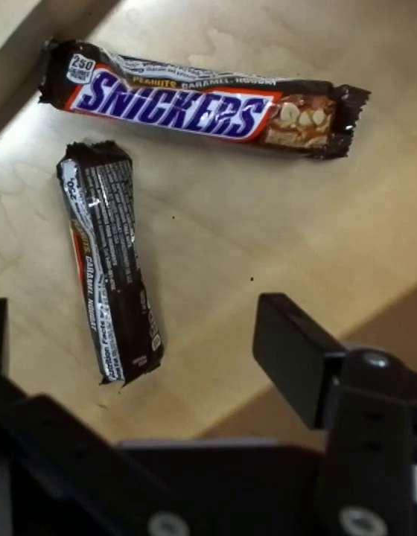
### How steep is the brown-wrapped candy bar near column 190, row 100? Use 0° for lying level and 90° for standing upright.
5 degrees

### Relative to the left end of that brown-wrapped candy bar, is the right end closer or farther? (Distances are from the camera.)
farther

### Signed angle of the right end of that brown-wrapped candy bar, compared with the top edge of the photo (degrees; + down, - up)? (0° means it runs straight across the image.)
10

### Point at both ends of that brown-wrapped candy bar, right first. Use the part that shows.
column 357, row 128 and column 42, row 75

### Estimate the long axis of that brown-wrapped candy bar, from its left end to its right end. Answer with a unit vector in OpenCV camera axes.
x=0.95, y=0.18, z=0.26

